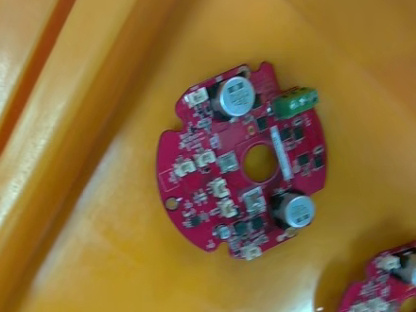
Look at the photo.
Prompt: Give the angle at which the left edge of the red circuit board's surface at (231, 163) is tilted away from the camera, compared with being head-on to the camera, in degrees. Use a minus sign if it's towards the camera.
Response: -20

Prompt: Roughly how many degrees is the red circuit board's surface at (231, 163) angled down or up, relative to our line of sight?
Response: 3 degrees down

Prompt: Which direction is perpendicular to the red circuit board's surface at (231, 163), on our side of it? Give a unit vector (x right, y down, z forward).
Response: [0.28, 0.03, -0.96]

